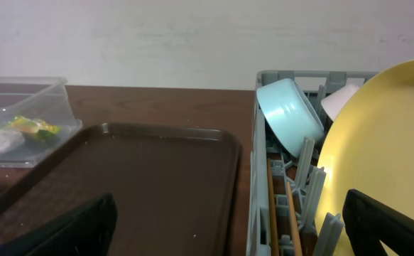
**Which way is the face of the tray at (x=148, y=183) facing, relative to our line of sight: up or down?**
Up

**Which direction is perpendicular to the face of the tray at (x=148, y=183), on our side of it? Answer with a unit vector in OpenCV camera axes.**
(-0.06, -0.85, -0.52)

